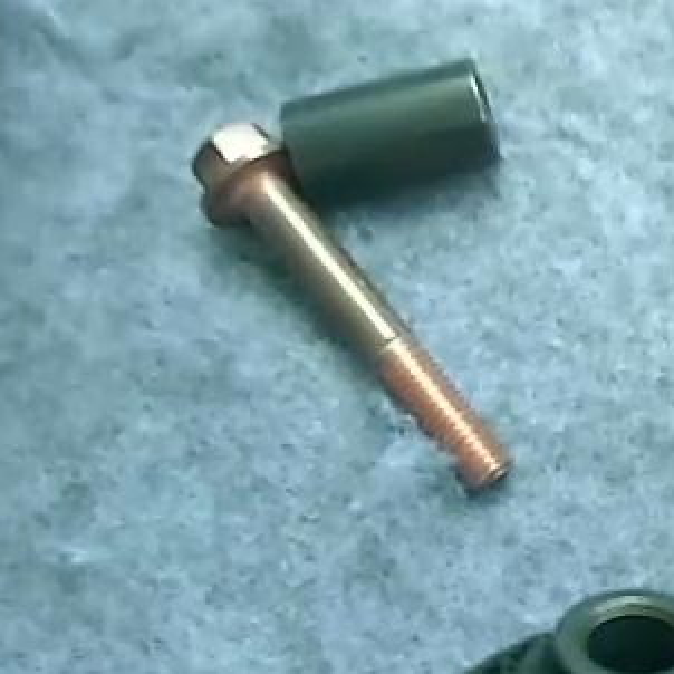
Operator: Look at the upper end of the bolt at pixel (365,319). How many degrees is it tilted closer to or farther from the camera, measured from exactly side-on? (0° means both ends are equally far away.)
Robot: 17° farther from the camera
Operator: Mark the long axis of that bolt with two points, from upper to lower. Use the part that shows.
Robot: (210,135) and (501,479)
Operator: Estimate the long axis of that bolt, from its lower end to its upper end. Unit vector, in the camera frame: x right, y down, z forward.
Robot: [-0.60, -0.75, 0.29]
